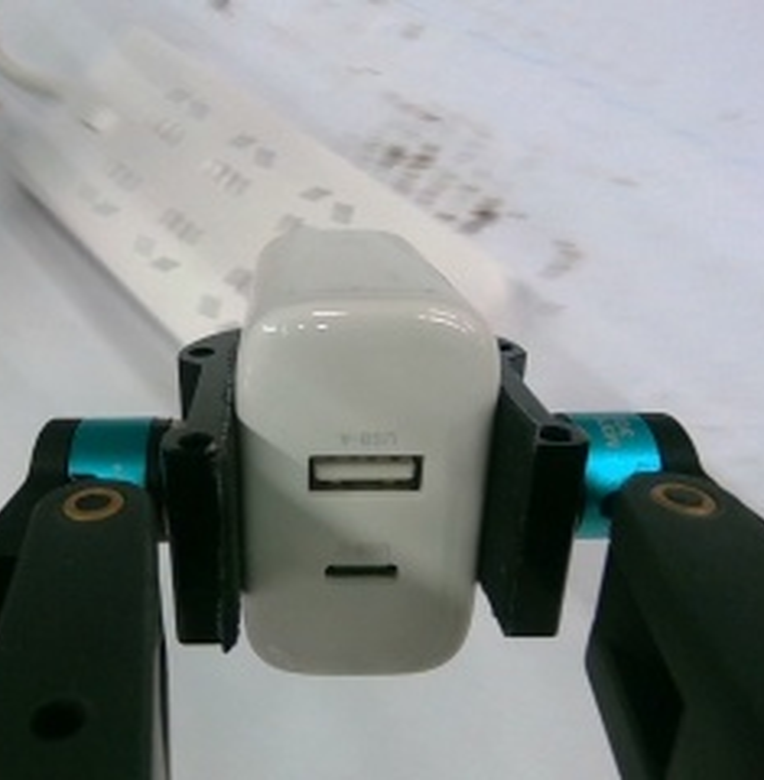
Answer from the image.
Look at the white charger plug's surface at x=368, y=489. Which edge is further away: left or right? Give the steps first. Normal (right, down, forward): (0.15, 0.30, -0.94)
Result: Right
